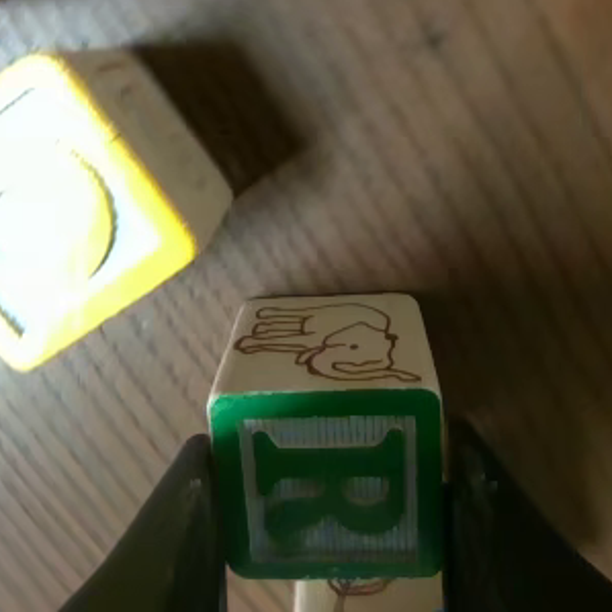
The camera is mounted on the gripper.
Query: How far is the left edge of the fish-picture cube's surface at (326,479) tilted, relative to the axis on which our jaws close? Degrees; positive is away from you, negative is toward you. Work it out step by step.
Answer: Normal (right, down, forward): [-0.03, 0.32, -0.95]
Line between the fingertips: [1.00, 0.01, -0.01]
Result: 1
